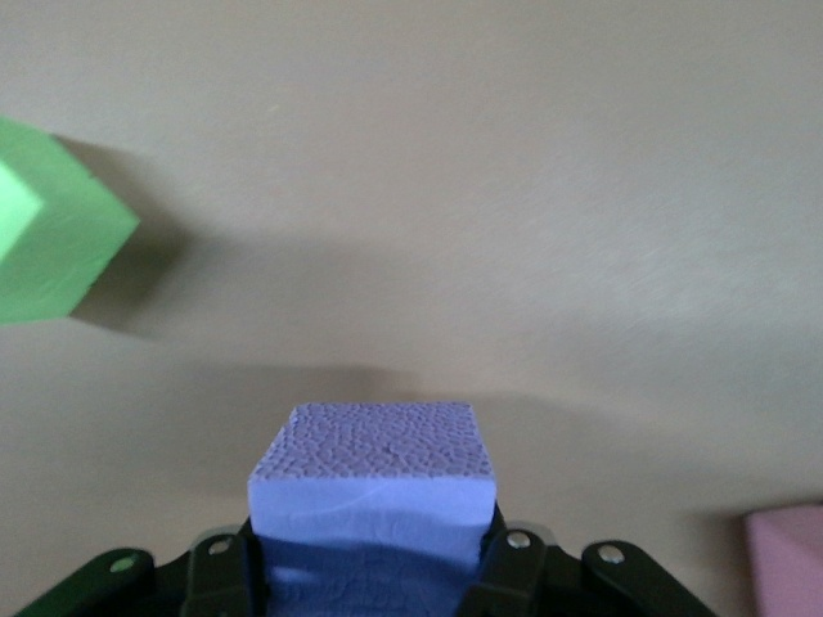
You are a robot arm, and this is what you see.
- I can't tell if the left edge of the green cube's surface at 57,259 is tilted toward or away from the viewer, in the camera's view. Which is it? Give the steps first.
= Normal (right, down, forward): [0.76, 0.65, 0.05]
Result: toward the viewer
